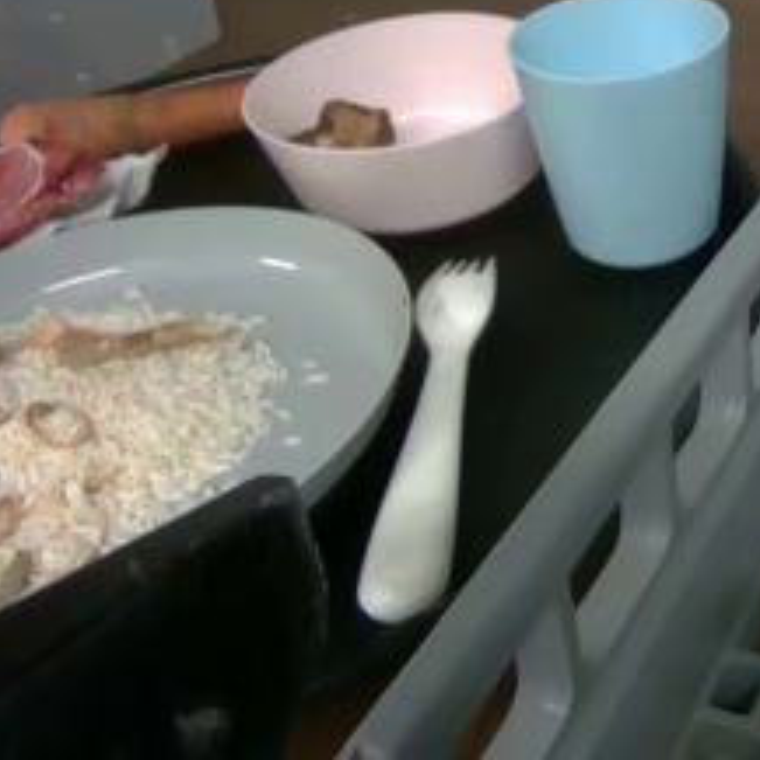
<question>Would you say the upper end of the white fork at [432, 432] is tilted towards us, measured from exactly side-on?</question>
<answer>no</answer>
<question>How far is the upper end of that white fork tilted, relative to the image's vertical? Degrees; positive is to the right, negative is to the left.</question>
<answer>10</answer>
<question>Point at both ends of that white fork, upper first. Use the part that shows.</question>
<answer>[462, 256] and [400, 622]</answer>
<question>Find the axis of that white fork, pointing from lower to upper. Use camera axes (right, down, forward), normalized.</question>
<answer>(0.13, -0.67, 0.73)</answer>
